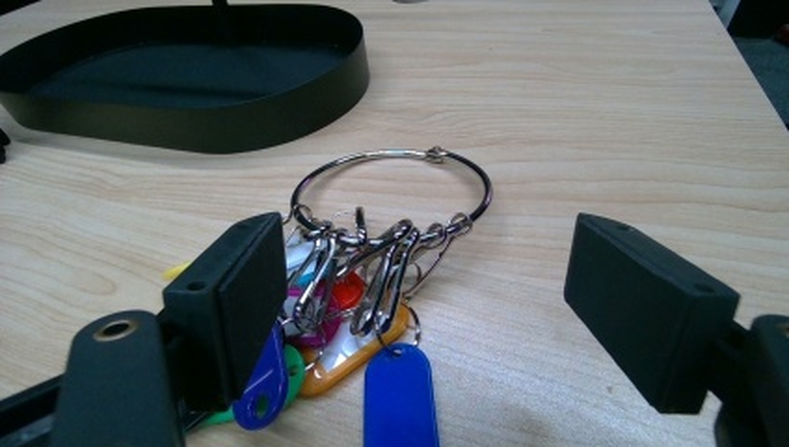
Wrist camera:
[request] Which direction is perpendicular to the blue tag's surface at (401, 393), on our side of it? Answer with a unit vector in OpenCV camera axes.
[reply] (-0.17, -0.69, -0.71)
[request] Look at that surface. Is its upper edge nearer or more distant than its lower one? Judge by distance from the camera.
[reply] more distant
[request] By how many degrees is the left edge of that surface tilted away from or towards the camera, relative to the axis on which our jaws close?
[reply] 10 degrees away
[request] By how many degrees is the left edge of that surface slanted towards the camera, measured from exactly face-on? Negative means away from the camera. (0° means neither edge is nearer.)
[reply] -10
